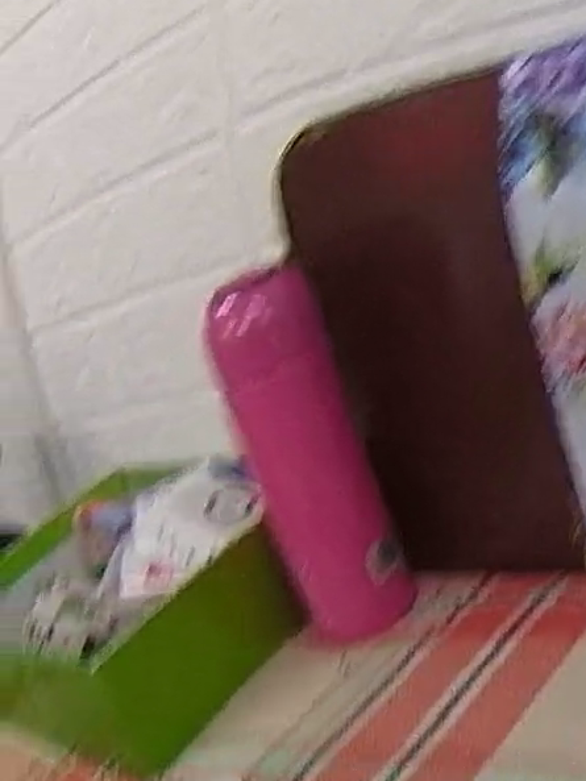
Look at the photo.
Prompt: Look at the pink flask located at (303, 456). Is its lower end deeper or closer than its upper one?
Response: deeper

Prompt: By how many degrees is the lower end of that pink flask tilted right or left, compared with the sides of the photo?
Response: right by 19°

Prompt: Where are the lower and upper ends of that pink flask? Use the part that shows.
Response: (375, 636) and (248, 272)

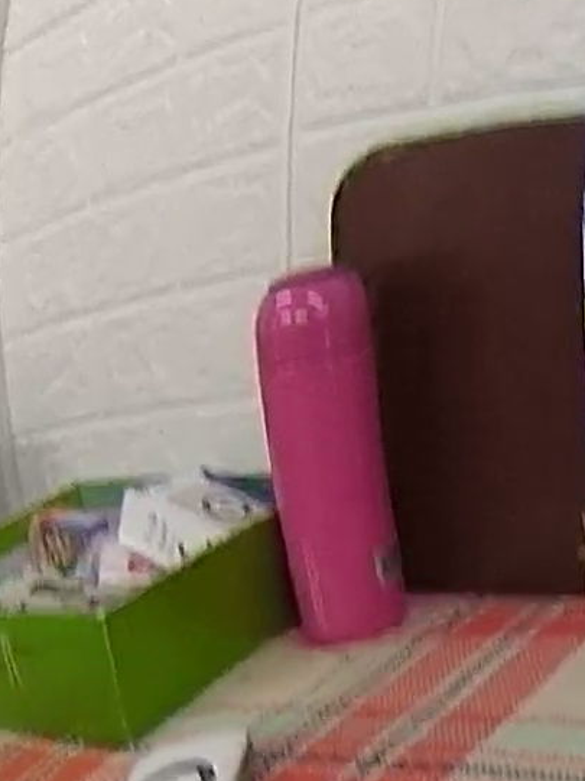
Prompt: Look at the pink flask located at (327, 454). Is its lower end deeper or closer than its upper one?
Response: deeper

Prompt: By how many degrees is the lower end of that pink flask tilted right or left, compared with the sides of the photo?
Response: right by 8°

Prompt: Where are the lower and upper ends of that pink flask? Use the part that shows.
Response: (360, 642) and (308, 266)

